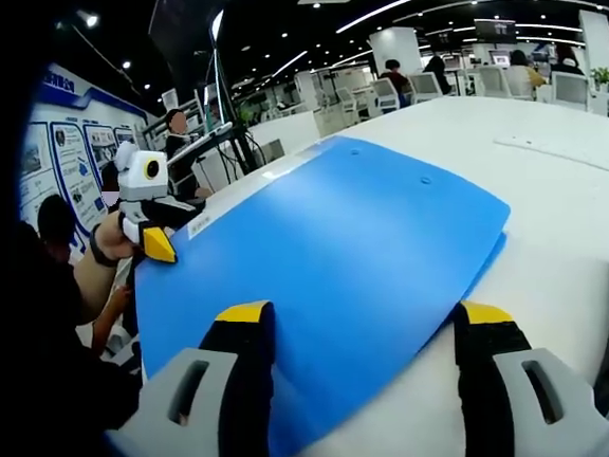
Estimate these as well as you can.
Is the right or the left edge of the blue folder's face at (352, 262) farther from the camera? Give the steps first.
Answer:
Normal (right, down, forward): (-0.30, -0.63, -0.72)
Result: left
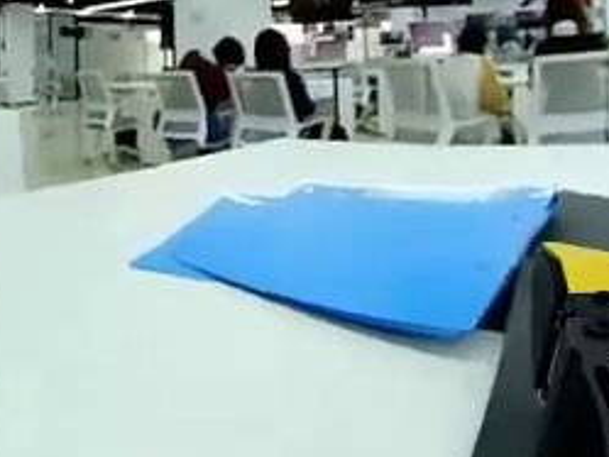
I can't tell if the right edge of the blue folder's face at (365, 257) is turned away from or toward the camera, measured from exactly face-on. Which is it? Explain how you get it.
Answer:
Normal (right, down, forward): (-0.18, -0.90, -0.40)
Result: toward
